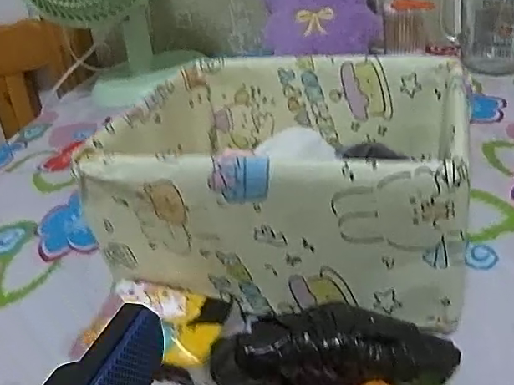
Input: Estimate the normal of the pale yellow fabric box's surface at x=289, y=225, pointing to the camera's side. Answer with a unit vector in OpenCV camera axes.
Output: (-0.29, 0.54, -0.79)
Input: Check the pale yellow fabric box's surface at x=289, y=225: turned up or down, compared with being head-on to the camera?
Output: Down.
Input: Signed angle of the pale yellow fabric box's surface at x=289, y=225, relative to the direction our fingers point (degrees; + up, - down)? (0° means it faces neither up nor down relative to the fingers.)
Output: -15
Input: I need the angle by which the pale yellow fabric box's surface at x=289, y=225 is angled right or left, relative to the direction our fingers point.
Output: 8° left.
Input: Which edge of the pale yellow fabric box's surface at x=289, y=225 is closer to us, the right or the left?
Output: Right.
